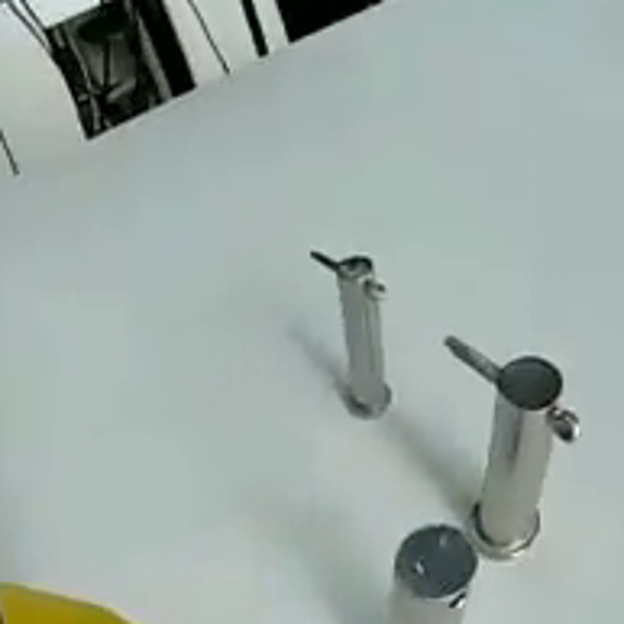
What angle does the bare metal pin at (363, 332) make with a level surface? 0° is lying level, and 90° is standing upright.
89°

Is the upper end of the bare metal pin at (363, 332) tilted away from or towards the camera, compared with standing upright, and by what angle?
0°

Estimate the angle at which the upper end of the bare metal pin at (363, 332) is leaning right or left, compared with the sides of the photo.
left by 5°

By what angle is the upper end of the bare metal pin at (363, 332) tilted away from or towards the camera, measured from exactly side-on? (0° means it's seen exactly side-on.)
towards by 40°

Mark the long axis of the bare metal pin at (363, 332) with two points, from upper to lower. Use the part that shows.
(353, 247) and (367, 418)

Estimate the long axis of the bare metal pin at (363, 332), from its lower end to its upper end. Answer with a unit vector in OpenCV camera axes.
(-0.13, -0.79, -0.60)

